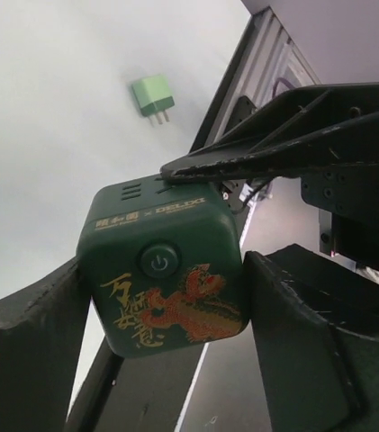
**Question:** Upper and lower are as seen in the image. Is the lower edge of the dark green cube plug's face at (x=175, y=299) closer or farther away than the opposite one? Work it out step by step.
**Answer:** Normal (right, down, forward): [0.10, 0.34, -0.94]
Result: farther away

